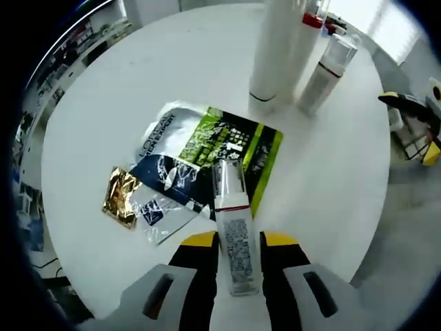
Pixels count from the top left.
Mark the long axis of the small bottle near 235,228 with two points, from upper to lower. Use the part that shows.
225,159 and 246,295
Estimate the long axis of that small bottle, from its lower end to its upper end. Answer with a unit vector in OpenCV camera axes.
(-0.11, -0.93, 0.34)
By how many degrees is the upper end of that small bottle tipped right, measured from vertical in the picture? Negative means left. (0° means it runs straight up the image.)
-9
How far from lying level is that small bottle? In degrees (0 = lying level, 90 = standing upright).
1°
